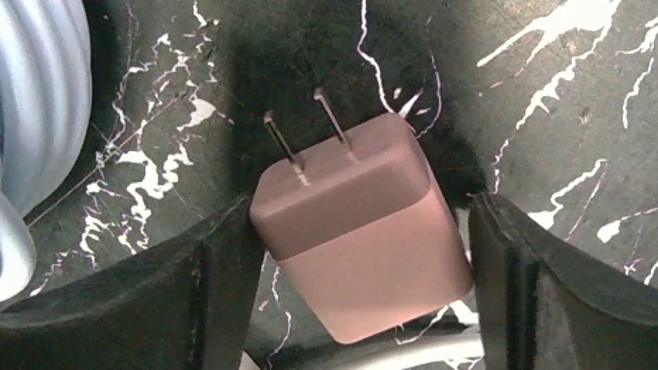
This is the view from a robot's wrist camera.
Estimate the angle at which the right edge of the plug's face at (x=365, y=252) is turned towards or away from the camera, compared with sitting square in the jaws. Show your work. Normal (right, down, forward): [-0.08, 0.49, -0.87]
Line between the fingertips: [1.00, 0.01, -0.09]
Result: 0°
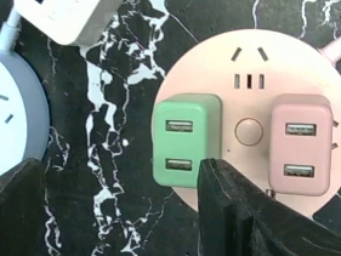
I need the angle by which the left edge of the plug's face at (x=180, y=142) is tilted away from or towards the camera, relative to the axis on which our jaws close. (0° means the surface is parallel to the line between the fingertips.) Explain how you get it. Normal (right, down, forward): [-0.26, 0.14, -0.95]
Line between the fingertips: [1.00, 0.00, 0.08]
Result: 20° away
